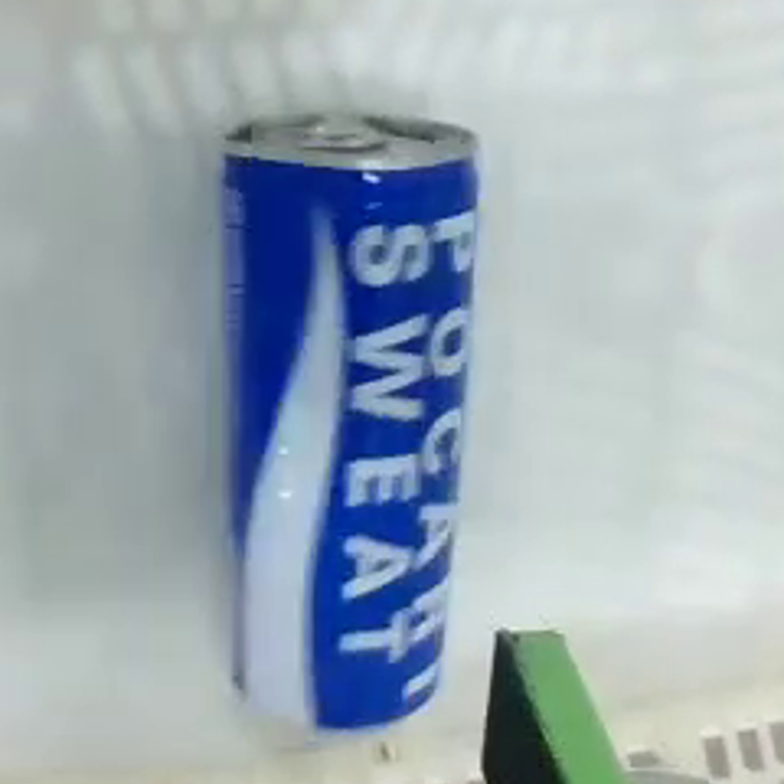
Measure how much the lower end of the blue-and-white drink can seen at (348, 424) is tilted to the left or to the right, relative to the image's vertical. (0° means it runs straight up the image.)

2° to the left

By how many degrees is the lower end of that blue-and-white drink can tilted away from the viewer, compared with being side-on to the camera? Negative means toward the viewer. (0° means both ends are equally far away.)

28

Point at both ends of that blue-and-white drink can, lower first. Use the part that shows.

(333, 733) and (353, 114)

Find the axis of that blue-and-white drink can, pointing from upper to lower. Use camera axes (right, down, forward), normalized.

x=-0.04, y=0.91, z=0.42

